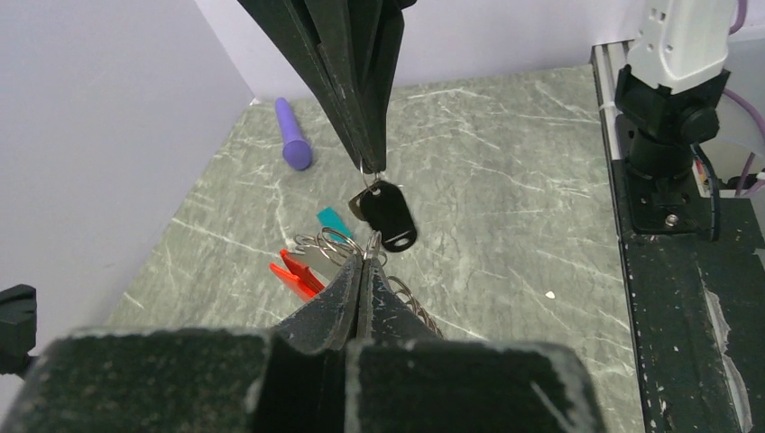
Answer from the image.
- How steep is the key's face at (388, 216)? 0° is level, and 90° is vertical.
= 59°
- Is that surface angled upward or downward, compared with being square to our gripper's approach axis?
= Up
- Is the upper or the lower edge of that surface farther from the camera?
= Lower
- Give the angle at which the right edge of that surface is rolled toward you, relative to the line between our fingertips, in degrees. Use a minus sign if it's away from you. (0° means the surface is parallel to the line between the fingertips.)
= -15
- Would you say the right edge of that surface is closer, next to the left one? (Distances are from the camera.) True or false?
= False
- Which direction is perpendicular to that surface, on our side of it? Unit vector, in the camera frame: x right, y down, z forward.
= x=0.25, y=0.19, z=-0.95
